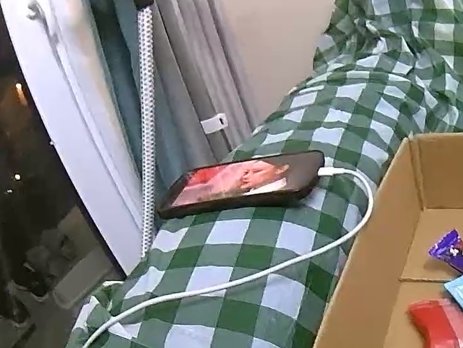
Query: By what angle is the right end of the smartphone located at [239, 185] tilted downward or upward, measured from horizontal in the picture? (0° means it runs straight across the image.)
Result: 9 degrees upward.
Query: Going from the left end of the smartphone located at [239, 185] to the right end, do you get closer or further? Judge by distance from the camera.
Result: Closer.
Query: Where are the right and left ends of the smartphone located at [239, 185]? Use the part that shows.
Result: [325, 173] and [154, 202]
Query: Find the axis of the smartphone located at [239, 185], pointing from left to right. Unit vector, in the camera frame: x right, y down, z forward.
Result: x=0.89, y=-0.12, z=-0.43
